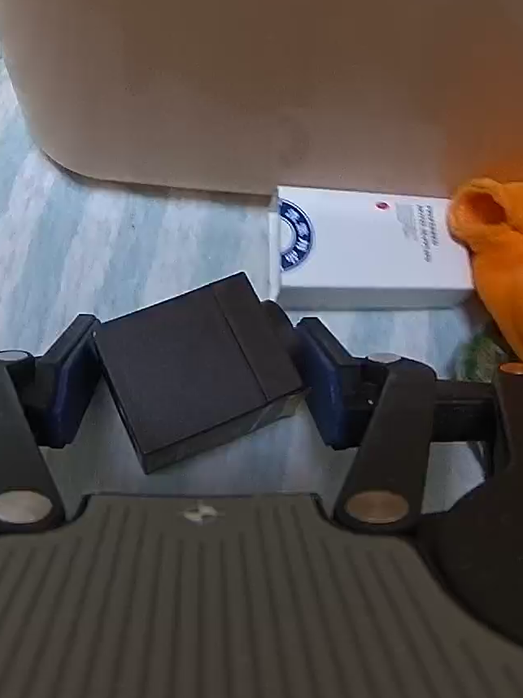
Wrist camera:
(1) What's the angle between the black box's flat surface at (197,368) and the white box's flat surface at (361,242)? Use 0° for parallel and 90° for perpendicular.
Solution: 6 deg
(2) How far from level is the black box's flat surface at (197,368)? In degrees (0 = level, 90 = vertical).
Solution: 4 deg
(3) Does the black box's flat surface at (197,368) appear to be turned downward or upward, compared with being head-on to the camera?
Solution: up
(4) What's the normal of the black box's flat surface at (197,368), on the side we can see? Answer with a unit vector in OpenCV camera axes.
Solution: x=0.13, y=-0.31, z=-0.94
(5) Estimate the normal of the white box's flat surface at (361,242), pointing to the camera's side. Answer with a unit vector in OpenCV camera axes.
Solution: x=0.16, y=-0.22, z=-0.96
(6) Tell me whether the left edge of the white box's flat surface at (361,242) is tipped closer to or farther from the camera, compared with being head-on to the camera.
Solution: closer
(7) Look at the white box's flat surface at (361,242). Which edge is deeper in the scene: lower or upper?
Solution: the upper edge
